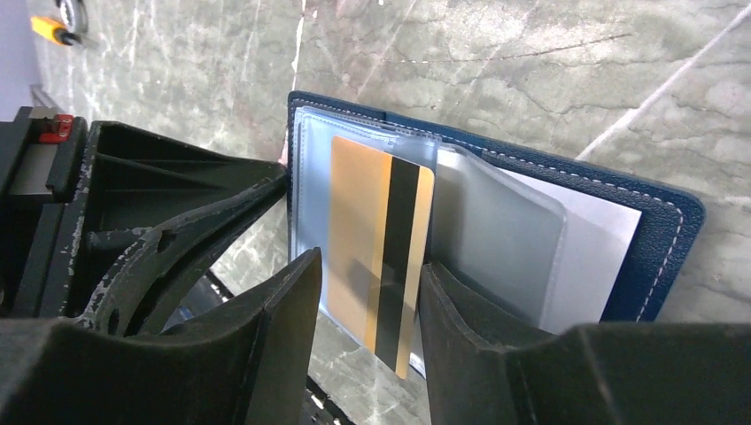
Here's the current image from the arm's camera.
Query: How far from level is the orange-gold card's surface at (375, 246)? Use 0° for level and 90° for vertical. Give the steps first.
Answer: Normal (right, down, forward): (-0.70, 0.23, -0.68)
Up: (-0.65, 0.23, -0.72)
Result: 4 degrees
